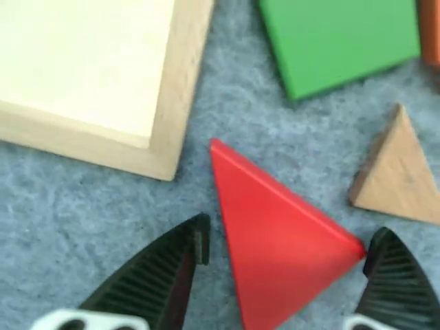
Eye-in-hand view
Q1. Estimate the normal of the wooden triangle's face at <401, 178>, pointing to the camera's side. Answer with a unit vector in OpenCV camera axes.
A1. [-0.06, 0.40, -0.91]

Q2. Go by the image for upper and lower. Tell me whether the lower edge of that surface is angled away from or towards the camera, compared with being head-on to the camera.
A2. Away from the camera.

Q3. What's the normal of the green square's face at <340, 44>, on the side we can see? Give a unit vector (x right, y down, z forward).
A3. [-0.06, 0.42, -0.91]

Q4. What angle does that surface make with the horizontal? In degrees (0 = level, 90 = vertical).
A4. 0°.

